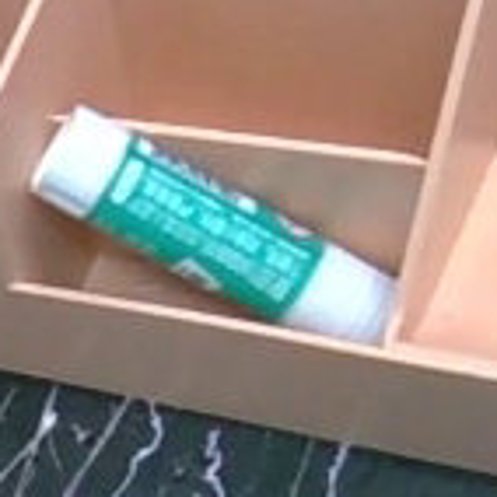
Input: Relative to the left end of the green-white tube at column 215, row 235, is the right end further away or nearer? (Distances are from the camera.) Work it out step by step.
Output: Ends: right column 387, row 327; left column 46, row 146
Axis, left to right (right, down, forward): (0.84, 0.49, 0.23)
Result: further away
